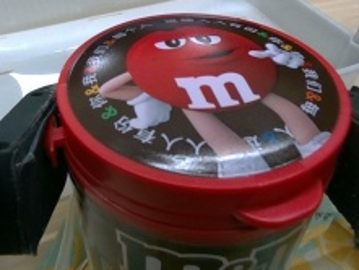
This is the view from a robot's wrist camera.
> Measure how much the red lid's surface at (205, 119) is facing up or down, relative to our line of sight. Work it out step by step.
Normal (right, down, forward): [0.06, -0.71, -0.71]
Result: 48 degrees up
